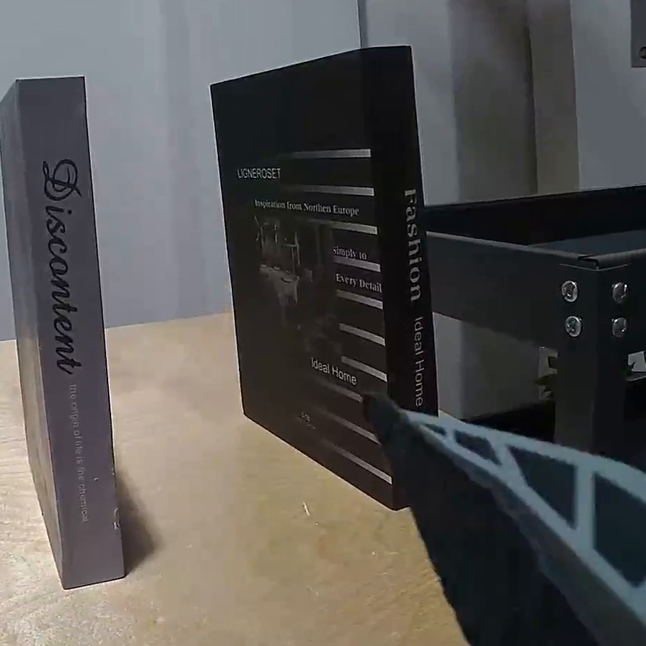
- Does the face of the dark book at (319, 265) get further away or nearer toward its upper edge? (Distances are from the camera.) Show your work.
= Normal (right, down, forward): [-0.81, 0.21, -0.55]
Result: Nearer
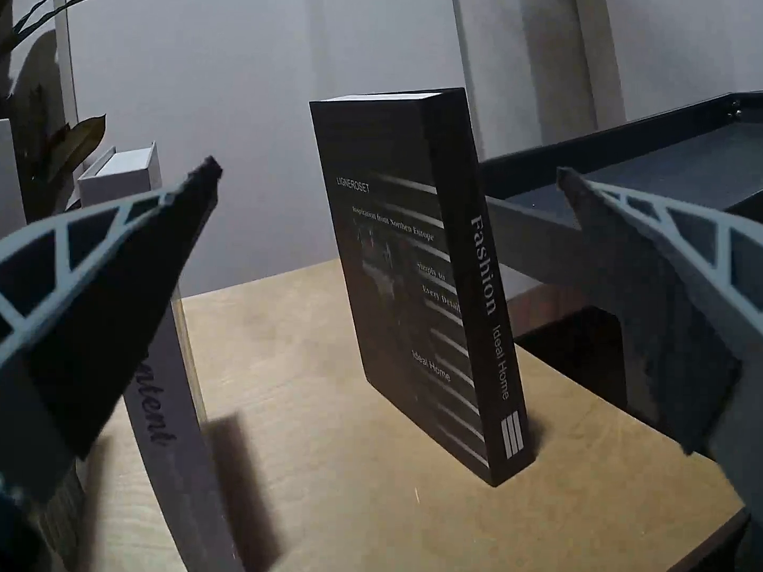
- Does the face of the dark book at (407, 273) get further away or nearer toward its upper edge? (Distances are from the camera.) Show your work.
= Normal (right, down, forward): [-0.85, 0.36, -0.38]
Result: Nearer
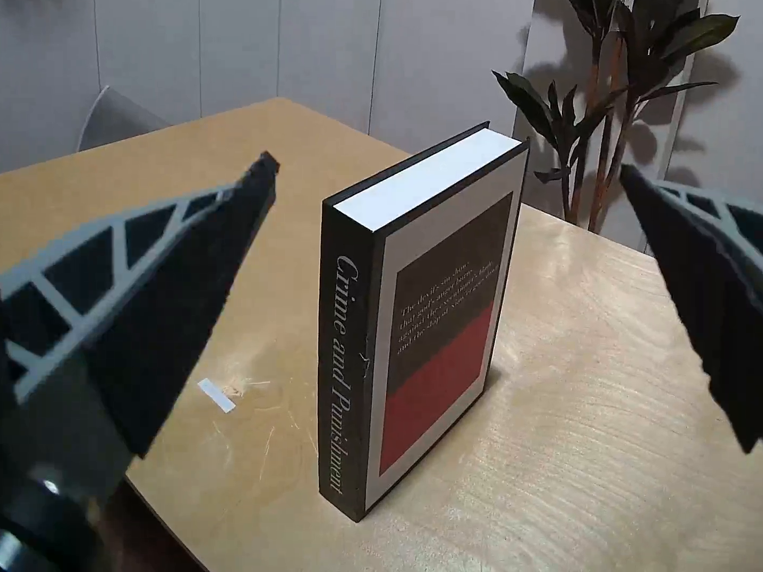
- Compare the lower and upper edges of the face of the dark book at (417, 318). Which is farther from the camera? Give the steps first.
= Normal (right, down, forward): [0.73, 0.48, -0.49]
Result: Lower
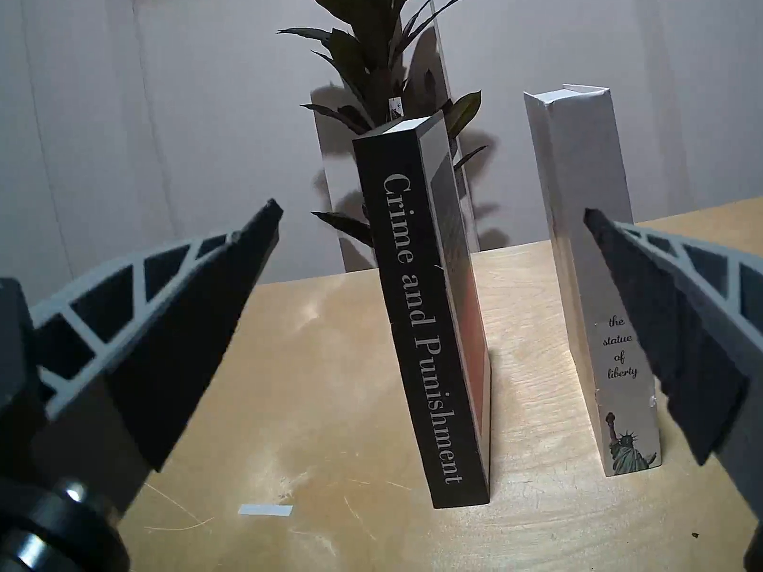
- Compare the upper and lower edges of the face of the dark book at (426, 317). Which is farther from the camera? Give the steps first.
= Normal (right, down, forward): [-0.14, 0.41, -0.90]
Result: Lower
